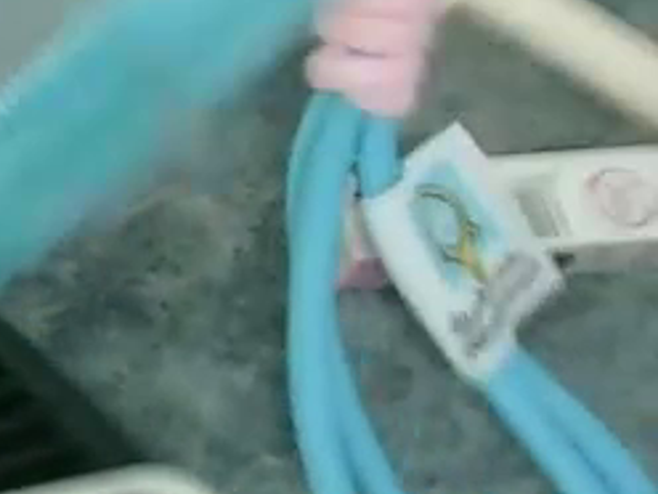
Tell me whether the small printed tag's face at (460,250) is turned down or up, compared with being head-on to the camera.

Up.

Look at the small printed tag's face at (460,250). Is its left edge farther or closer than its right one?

Closer.

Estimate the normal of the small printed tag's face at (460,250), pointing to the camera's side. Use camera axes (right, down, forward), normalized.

[0.31, -0.28, -0.91]

